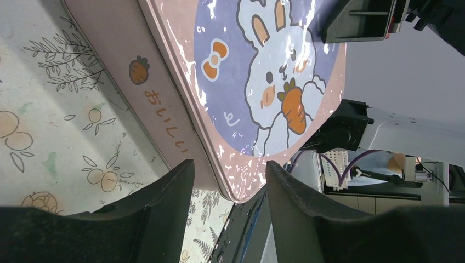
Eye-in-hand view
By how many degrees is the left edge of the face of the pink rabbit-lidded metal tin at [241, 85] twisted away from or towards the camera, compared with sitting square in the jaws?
towards by 43°
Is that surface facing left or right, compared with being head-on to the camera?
right
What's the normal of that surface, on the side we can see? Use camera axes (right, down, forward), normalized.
(0.68, 0.19, -0.70)
